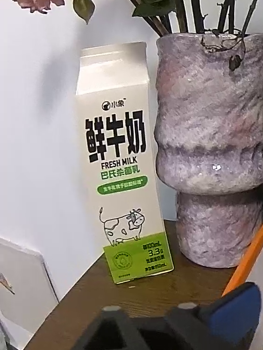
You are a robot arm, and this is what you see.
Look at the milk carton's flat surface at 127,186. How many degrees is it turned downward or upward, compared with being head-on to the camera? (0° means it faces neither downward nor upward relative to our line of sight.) Down by 20°
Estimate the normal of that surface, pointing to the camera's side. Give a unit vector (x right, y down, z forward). (0.04, 0.32, -0.95)
